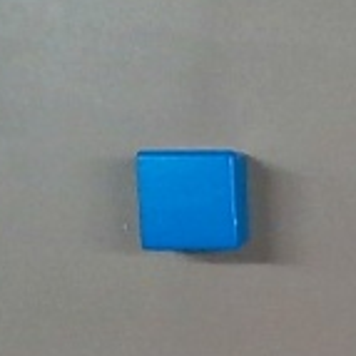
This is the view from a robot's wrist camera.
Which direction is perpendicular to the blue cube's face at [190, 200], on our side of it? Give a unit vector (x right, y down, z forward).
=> x=-0.22, y=0.04, z=-0.97
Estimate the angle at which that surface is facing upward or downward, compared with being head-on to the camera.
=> 4 degrees down
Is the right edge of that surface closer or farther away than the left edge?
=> closer
